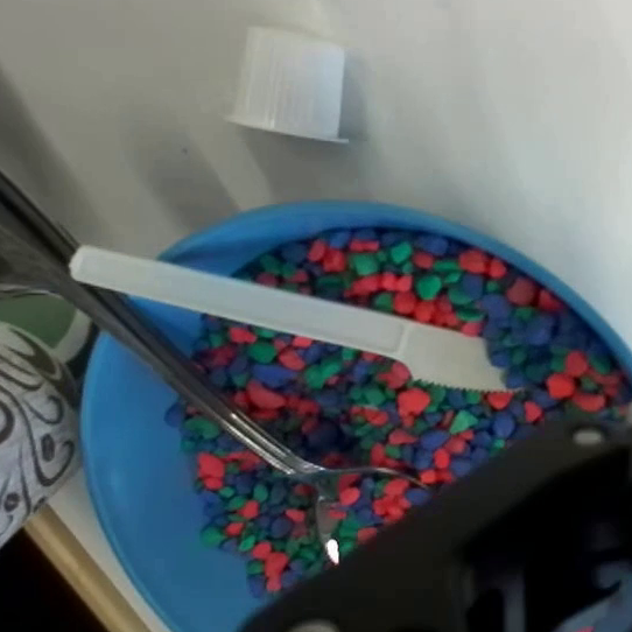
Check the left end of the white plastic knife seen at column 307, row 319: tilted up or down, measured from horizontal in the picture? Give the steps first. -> Ends: left column 71, row 257; right column 509, row 372
Result: Up.
